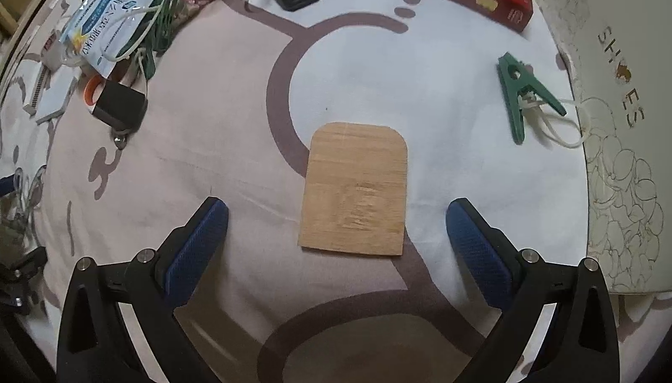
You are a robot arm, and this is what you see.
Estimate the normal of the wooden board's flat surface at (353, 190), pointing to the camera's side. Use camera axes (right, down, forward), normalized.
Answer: (-0.05, -0.12, -0.99)
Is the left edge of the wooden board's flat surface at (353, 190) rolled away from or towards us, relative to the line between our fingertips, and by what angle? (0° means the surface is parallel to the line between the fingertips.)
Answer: Away by 3 degrees
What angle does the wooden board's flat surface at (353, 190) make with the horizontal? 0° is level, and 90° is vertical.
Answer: 3 degrees
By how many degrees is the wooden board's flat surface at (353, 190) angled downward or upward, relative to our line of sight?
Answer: Up by 7 degrees
